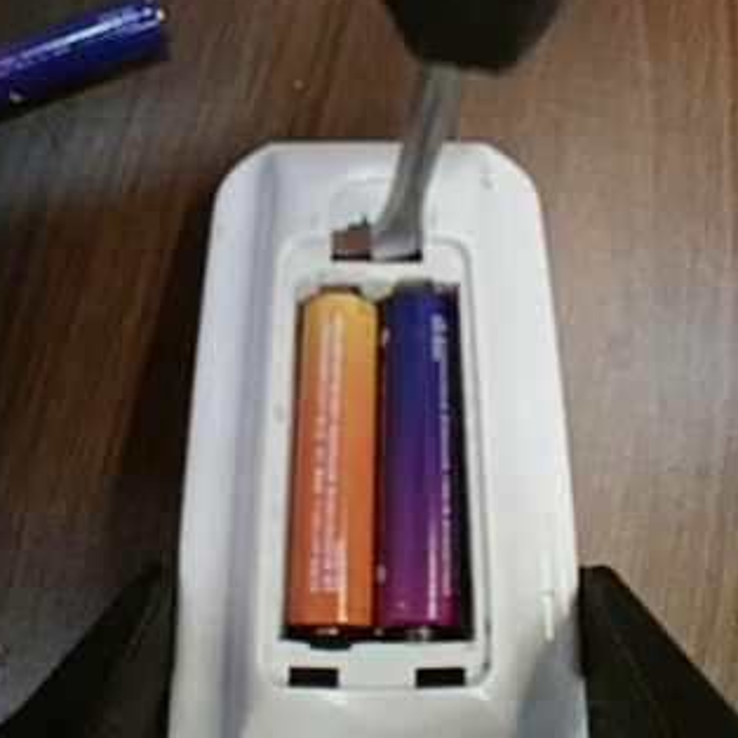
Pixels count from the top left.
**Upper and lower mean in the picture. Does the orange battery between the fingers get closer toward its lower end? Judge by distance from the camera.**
yes

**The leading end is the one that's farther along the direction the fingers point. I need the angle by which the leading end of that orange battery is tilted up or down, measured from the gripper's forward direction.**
30 degrees up

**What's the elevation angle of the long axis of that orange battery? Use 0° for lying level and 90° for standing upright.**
21 degrees

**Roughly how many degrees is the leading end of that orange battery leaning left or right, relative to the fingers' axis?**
0 degrees

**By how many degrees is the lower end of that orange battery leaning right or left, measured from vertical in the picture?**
1 degree left

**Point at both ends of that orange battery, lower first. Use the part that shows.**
<334, 632> and <340, 292>

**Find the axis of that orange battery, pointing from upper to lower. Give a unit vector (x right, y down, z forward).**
[0.00, 0.92, -0.40]

